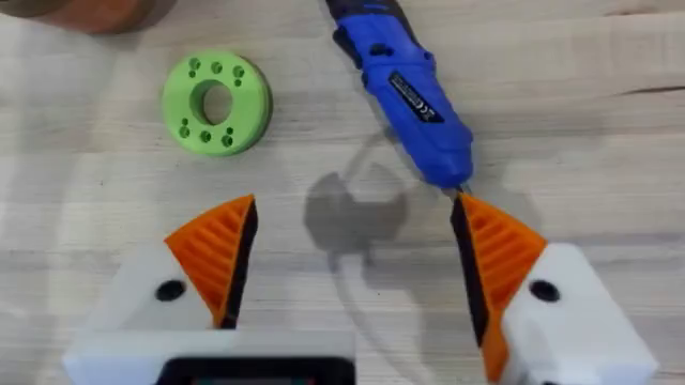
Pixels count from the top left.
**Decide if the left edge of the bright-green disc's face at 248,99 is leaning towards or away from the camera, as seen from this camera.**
Away

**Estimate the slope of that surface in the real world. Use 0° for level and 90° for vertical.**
0°

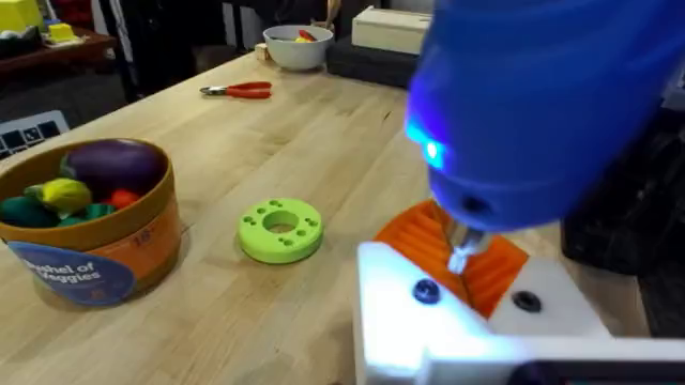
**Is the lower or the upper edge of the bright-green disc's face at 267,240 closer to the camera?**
Lower

